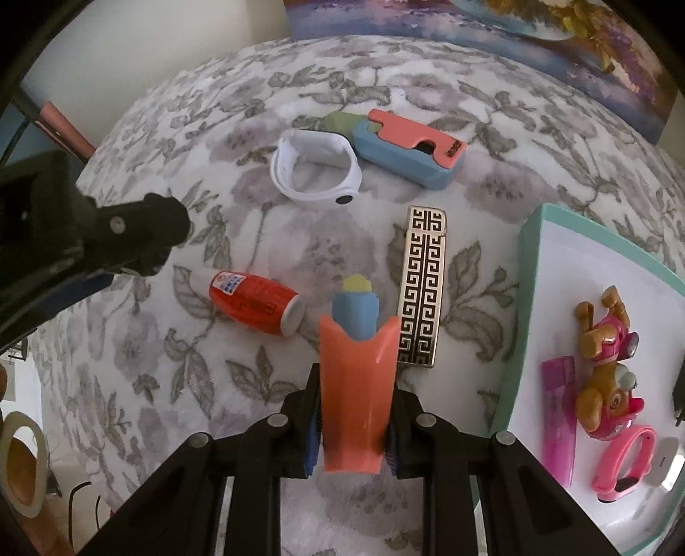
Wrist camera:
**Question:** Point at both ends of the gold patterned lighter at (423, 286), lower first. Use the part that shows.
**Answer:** (413, 365) and (429, 207)

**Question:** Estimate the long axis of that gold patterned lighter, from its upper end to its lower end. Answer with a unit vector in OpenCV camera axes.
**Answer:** x=-0.16, y=0.97, z=-0.20

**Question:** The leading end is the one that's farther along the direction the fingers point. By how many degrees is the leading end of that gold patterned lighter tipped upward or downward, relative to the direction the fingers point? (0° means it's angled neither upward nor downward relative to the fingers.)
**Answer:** up by 68 degrees

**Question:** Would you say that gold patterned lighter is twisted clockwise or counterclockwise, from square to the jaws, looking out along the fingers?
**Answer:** CW

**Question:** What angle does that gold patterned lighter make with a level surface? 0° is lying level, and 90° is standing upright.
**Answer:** 5 degrees

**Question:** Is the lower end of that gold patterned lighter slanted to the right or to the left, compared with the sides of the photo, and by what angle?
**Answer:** left by 6 degrees

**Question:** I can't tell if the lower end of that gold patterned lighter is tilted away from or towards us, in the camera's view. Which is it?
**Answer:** towards

